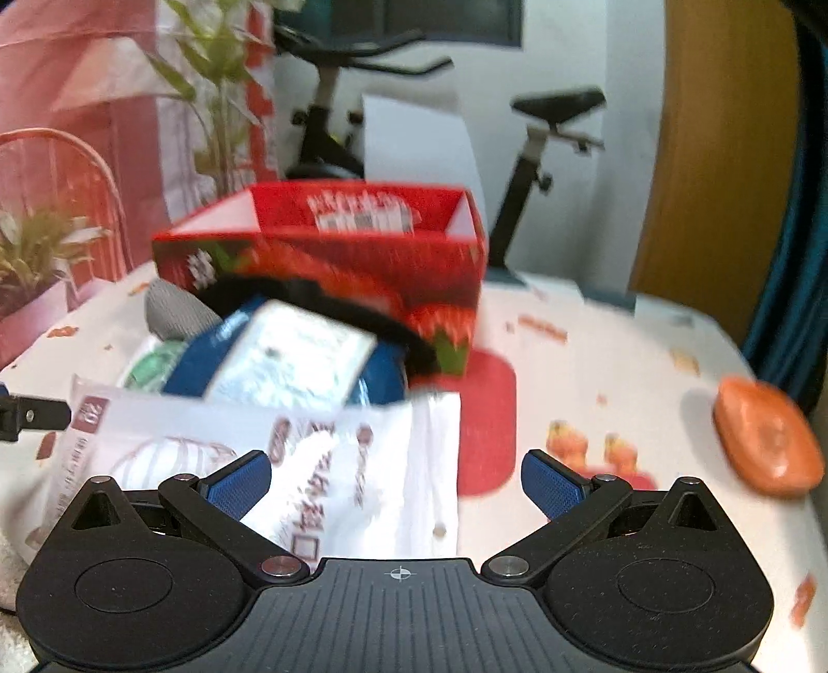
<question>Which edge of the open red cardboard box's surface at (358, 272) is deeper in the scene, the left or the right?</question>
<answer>Left</answer>
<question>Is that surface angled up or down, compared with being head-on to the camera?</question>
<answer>Down</answer>
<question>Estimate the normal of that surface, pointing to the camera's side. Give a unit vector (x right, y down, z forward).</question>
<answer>(-0.09, 0.53, -0.84)</answer>
